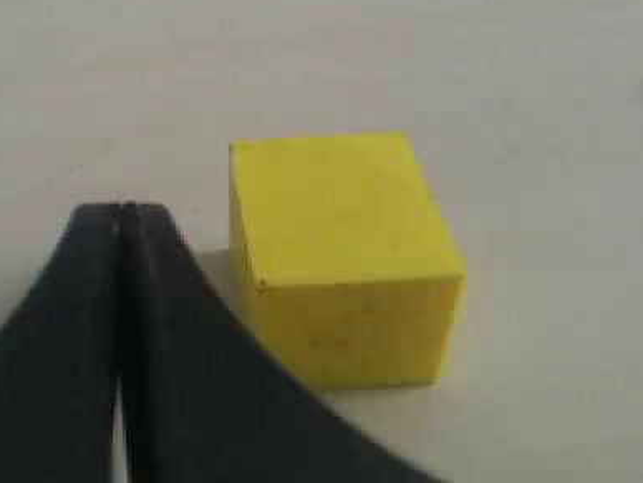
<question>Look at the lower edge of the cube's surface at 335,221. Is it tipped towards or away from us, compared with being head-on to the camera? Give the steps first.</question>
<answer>Normal (right, down, forward): [0.06, -0.60, -0.80]
Result: Towards</answer>
